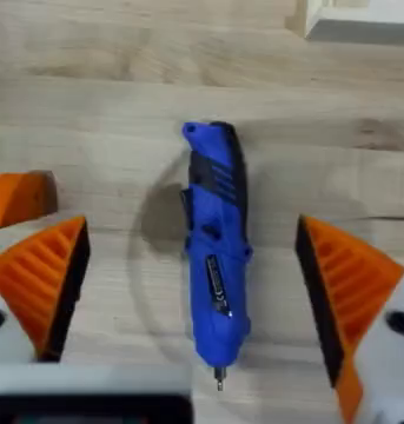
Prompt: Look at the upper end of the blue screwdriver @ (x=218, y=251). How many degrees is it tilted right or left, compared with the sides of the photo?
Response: 1° left.

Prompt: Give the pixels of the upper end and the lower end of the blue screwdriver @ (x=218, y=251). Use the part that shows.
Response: (x=216, y=122) and (x=219, y=390)

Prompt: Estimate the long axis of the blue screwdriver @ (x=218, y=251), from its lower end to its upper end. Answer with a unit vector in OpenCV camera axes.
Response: x=-0.01, y=-1.00, z=-0.03

